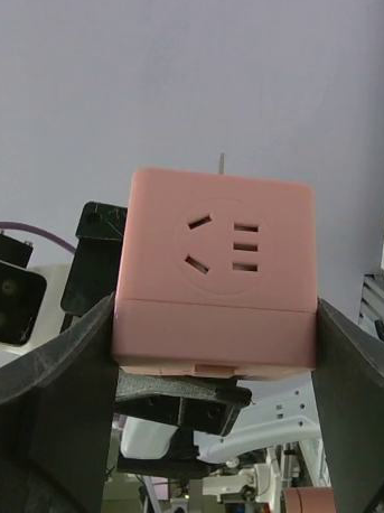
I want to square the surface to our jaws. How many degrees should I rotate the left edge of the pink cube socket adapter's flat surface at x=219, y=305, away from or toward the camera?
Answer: Turn it 4° away from the camera
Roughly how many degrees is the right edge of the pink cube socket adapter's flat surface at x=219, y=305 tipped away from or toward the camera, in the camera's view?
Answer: 3° away
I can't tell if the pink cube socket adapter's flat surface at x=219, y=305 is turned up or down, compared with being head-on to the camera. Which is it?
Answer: Up
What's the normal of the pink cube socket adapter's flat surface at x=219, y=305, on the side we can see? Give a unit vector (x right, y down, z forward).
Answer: [0.00, -0.29, -0.96]
